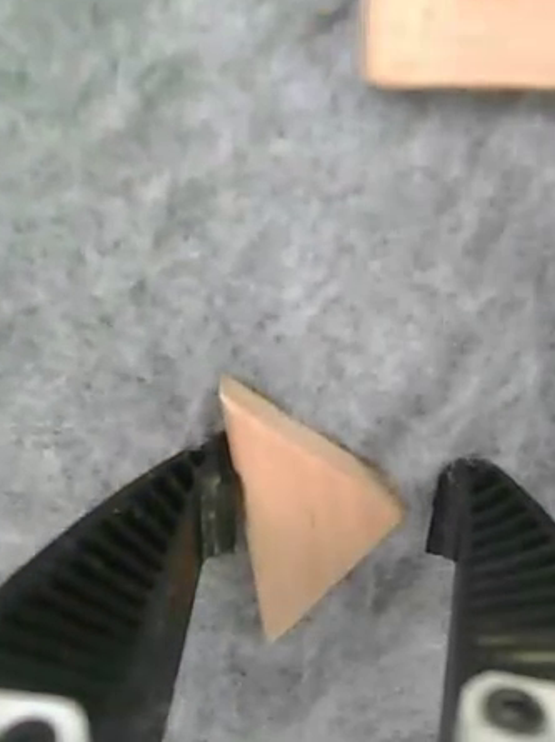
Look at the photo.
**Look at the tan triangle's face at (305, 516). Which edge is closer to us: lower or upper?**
The upper edge.

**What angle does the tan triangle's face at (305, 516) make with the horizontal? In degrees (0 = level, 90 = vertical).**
6 degrees.

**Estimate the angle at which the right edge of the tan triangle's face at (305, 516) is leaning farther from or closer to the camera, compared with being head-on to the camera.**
4 degrees closer to the camera.

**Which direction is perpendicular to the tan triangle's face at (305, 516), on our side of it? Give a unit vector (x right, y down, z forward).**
[-0.09, 0.43, -0.90]

